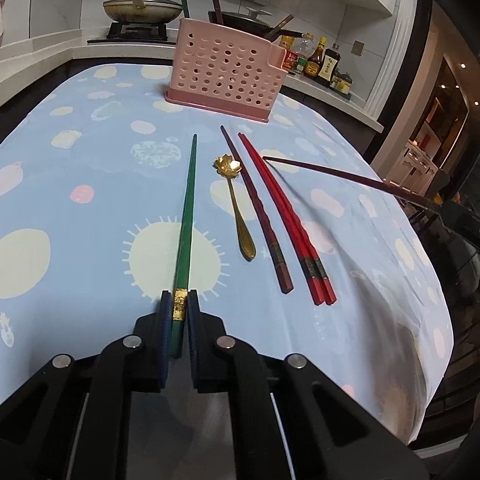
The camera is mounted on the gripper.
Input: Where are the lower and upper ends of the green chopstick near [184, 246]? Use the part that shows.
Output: [173, 358] and [194, 134]
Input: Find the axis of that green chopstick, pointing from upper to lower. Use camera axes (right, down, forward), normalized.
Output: [0.08, 0.78, -0.62]
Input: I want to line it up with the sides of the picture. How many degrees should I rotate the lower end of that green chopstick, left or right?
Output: Turn it right by 5 deg
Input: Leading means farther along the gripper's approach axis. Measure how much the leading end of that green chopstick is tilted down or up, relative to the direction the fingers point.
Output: Up by 35 deg
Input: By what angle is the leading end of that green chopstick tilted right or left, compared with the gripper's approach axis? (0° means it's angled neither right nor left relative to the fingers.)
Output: Right by 7 deg
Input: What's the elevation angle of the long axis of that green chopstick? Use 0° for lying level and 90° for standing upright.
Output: 1 deg
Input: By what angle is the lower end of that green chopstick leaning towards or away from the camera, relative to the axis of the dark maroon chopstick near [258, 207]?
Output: Towards the camera by 2 deg
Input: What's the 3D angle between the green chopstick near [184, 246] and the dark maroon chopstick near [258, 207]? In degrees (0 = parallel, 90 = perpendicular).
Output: 9 deg
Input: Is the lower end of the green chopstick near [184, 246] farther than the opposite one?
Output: No
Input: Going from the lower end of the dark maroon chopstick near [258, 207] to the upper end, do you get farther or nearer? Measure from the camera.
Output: Farther
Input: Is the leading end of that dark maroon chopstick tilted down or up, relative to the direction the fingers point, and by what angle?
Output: Up by 37 deg
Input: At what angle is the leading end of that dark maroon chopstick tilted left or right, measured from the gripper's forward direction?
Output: Left by 4 deg
